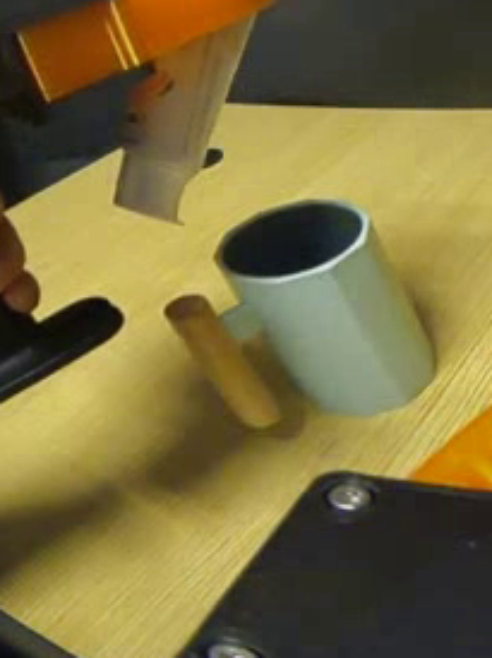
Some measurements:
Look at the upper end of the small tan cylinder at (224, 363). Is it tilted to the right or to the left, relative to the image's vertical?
left

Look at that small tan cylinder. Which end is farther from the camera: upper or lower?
lower

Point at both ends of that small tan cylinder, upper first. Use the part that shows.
(181, 297) and (271, 426)

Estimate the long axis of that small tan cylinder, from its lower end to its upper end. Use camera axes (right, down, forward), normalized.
x=-0.39, y=-0.77, z=-0.50

